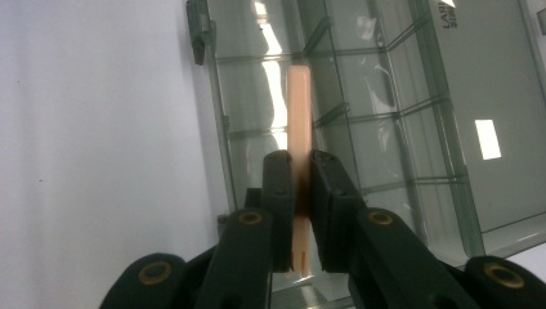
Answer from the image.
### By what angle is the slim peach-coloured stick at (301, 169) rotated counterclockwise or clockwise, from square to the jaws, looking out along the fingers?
Counterclockwise by 2°

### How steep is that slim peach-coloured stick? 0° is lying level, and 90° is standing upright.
12°

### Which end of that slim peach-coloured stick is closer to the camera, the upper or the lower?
Upper

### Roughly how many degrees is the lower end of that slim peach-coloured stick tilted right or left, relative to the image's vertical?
Right by 1°

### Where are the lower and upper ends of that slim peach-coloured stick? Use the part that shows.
(302, 276) and (299, 66)

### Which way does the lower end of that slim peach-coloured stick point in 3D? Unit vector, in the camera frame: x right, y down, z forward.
(0.03, 0.99, 0.11)

